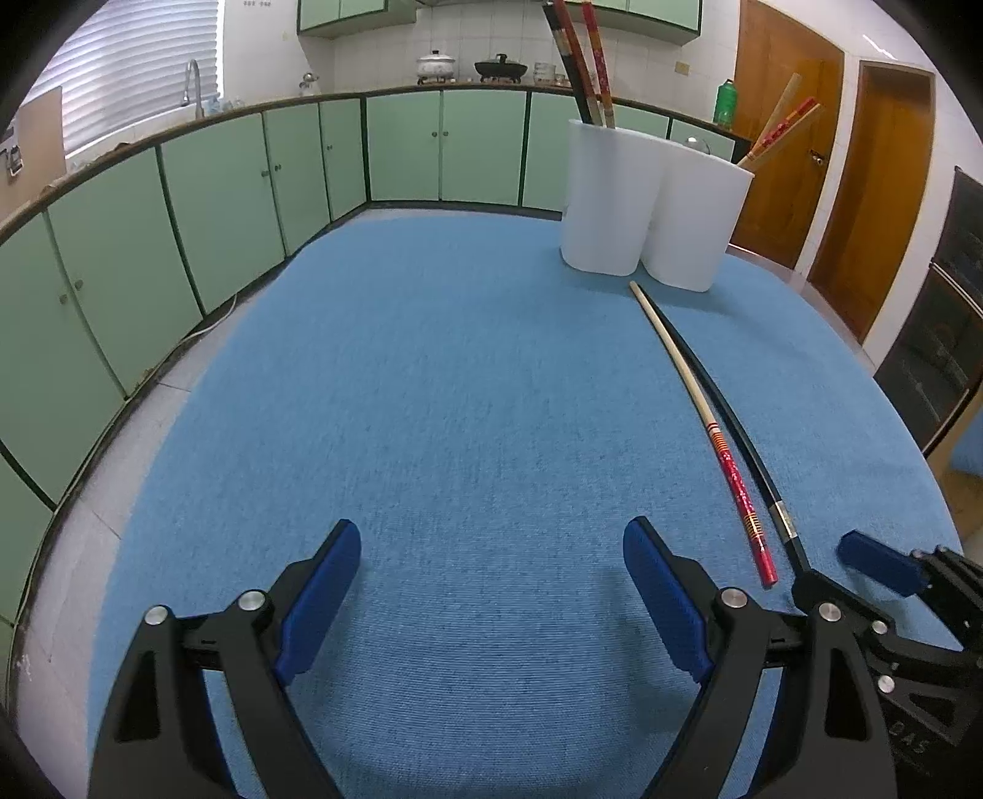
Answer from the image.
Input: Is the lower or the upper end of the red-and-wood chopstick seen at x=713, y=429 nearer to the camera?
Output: lower
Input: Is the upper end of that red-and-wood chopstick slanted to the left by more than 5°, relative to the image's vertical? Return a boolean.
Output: true
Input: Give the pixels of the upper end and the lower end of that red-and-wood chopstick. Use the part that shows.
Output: x=630, y=281 and x=770, y=587
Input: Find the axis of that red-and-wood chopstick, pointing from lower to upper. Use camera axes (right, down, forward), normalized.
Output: (-0.02, -0.71, 0.70)
